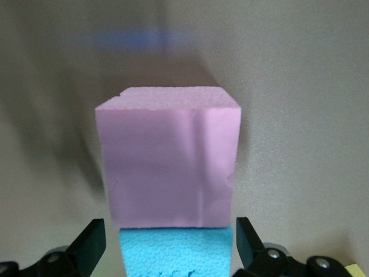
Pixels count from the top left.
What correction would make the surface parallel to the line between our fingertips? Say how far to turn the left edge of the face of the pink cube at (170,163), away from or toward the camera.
Turn it toward the camera by 2 deg.
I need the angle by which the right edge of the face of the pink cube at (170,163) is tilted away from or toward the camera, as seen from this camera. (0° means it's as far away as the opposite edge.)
Toward the camera by 5 deg.
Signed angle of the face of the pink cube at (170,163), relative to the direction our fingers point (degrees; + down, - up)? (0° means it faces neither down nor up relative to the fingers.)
15
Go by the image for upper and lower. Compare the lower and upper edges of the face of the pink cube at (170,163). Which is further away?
The lower edge.
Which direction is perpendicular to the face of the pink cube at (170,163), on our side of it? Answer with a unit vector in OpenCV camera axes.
x=-0.02, y=0.36, z=-0.93
